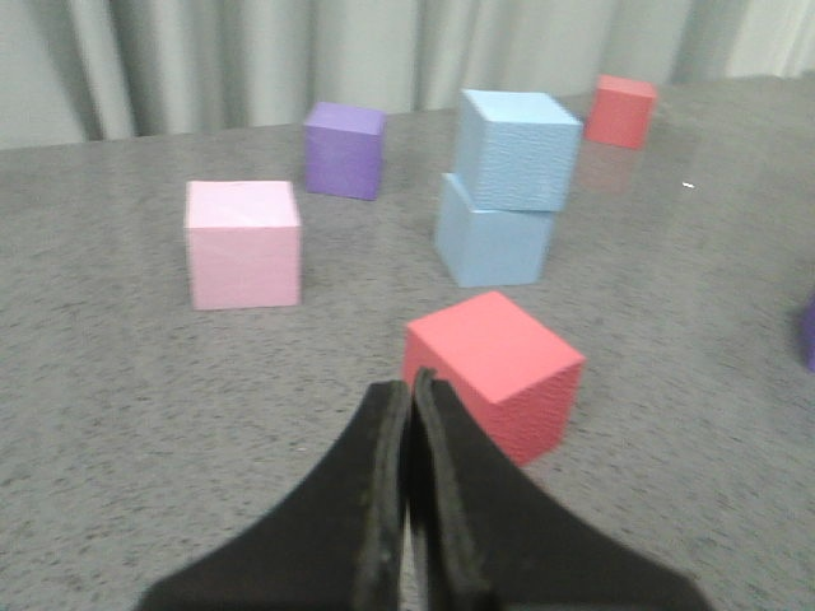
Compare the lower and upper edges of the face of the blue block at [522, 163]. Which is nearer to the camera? The upper edge
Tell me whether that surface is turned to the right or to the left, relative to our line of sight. To the right
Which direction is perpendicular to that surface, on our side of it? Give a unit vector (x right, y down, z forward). x=0.19, y=0.59, z=-0.79
